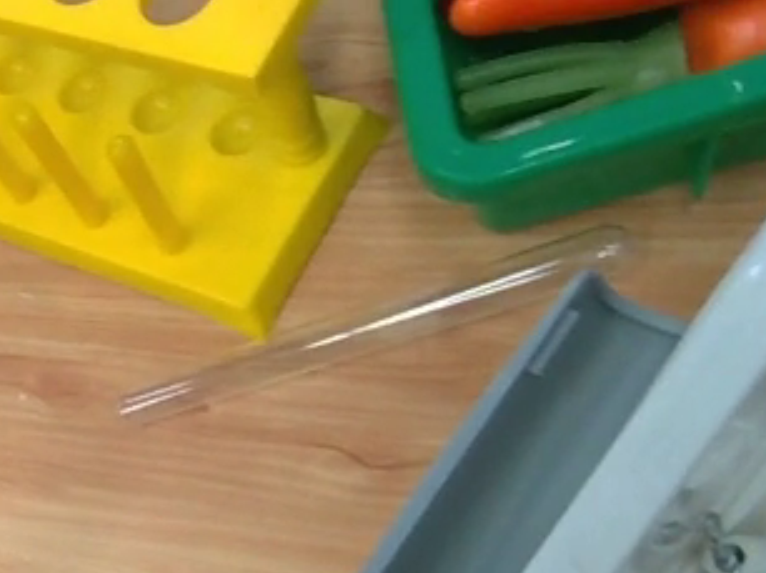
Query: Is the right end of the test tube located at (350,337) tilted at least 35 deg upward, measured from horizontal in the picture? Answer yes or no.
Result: No.
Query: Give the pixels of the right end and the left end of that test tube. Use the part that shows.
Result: (630,243) and (121,414)
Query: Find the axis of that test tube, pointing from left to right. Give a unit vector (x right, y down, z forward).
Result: (0.95, -0.31, 0.02)
